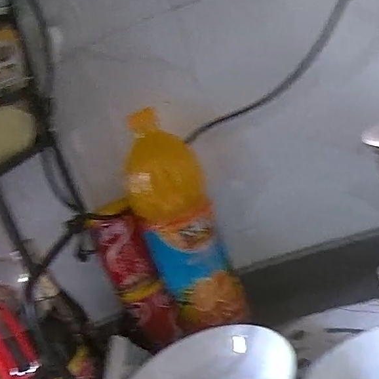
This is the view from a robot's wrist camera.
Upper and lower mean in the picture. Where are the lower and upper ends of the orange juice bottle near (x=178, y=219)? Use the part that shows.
(x=221, y=329) and (x=142, y=109)
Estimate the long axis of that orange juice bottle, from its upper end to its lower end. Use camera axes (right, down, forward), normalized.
(0.35, 0.93, 0.12)
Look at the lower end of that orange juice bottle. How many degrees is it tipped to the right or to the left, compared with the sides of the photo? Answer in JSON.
{"direction": "right", "degrees": 20}
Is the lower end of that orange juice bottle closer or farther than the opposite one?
Farther
